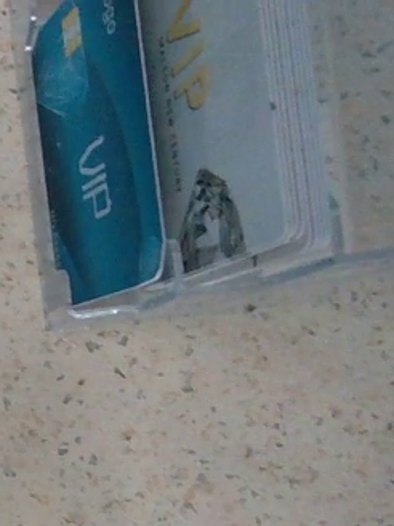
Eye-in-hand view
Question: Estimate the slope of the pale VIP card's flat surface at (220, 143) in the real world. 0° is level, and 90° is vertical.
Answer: 56 deg

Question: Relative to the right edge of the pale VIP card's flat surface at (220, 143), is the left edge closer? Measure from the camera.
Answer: no

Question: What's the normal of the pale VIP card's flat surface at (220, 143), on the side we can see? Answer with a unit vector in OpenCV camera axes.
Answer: (-0.68, -0.03, -0.73)

